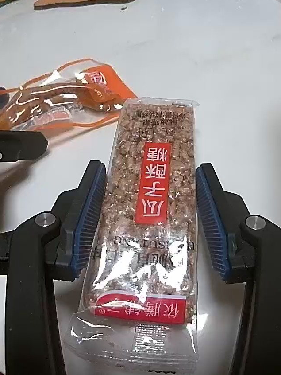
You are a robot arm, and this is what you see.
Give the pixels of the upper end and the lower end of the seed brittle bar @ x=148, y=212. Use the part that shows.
x=159, y=100 and x=135, y=322

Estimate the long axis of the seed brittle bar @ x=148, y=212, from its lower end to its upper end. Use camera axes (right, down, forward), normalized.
(0.11, -0.87, 0.47)

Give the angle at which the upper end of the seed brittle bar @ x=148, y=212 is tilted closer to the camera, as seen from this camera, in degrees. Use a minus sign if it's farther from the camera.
-28

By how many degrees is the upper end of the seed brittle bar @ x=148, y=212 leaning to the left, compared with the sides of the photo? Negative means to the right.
-6

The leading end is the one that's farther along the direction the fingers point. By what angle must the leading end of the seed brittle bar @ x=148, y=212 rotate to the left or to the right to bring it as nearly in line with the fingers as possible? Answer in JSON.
{"turn": "left", "degrees": 6}

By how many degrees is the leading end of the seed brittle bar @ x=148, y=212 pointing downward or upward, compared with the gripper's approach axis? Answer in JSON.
{"direction": "up", "degrees": 28}

